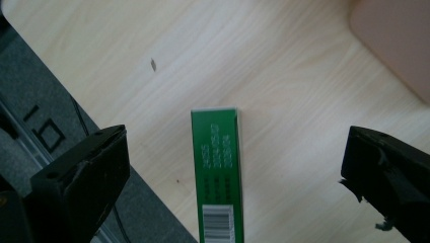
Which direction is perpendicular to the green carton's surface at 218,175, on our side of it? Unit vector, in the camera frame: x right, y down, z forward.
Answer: [-0.13, 0.05, -0.99]
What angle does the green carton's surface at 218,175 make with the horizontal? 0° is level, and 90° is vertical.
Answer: 1°
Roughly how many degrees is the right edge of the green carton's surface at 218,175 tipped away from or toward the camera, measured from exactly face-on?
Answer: 7° toward
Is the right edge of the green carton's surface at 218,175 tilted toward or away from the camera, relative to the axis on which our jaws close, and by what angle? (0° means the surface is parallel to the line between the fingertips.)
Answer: 7° toward
